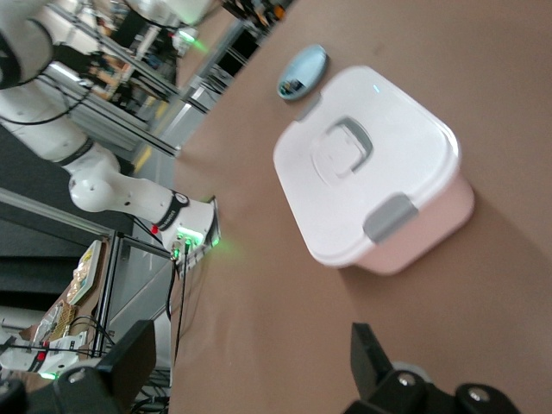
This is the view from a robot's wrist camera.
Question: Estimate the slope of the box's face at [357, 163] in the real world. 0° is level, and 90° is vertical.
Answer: 1 deg

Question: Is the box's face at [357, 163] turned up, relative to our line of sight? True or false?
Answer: True

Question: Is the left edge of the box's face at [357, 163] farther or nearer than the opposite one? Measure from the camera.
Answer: Farther

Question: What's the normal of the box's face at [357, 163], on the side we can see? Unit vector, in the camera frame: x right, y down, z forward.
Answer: [-0.70, -0.41, -0.59]

